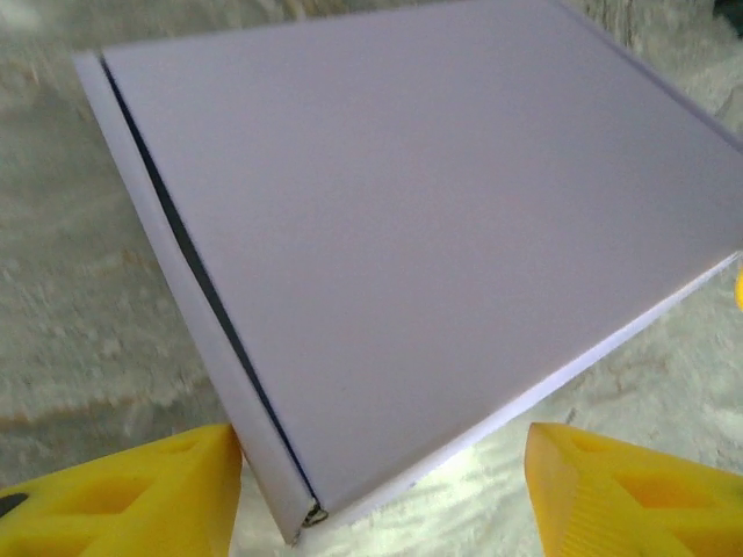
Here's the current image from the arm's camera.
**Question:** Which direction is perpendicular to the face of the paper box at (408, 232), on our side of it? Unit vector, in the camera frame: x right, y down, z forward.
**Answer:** (0.19, -0.52, -0.83)

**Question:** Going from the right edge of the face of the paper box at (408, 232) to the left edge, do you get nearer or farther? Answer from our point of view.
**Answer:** Nearer

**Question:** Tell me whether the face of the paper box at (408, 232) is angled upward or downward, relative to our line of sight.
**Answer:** Up

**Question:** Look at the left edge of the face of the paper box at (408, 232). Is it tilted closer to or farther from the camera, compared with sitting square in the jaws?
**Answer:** Closer

